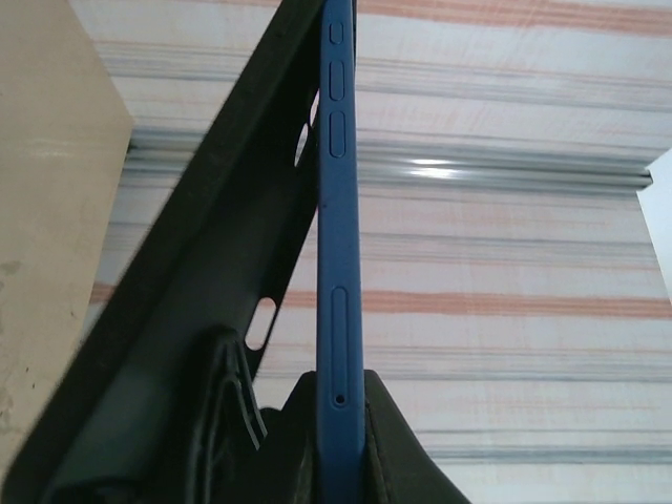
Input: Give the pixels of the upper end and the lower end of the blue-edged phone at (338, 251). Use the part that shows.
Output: (333, 0) and (344, 503)
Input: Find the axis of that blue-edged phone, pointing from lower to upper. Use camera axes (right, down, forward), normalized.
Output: (-0.02, -0.93, 0.36)
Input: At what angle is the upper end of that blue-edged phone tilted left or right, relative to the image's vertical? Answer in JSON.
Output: {"direction": "left", "degrees": 1}
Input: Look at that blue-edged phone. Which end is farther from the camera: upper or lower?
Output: upper
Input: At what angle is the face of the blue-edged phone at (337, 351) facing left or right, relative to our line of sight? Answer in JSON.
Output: {"direction": "right", "degrees": 10}
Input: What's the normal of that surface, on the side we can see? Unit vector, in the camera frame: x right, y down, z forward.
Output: (0.18, -0.34, -0.92)
